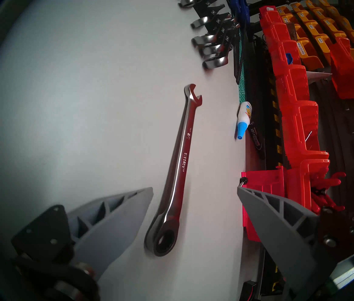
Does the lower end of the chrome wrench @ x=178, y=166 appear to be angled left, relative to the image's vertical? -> yes
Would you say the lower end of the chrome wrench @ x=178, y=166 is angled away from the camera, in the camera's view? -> no
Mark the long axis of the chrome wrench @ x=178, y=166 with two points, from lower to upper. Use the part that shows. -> x=160, y=256 and x=195, y=84
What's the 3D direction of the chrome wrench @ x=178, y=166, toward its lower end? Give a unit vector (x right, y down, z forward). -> x=-0.20, y=0.89, z=-0.41
